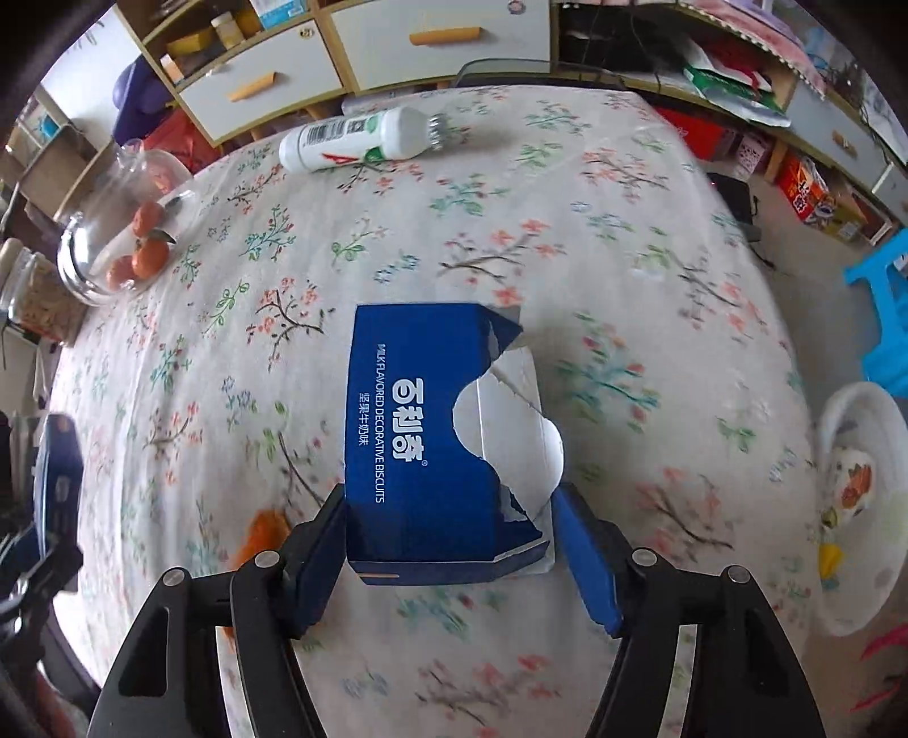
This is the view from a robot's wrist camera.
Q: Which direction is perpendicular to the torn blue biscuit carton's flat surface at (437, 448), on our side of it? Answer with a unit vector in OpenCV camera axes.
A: x=0.03, y=-0.44, z=-0.90
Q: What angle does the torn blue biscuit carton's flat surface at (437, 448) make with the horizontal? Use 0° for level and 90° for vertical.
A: 12 deg.
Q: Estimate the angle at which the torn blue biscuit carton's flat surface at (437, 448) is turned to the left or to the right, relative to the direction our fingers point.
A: Right by 2 deg.
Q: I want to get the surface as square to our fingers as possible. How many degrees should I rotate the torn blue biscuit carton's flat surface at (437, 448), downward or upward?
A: Turn it down by 36 deg.
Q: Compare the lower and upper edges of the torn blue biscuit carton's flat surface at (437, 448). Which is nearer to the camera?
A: Lower.
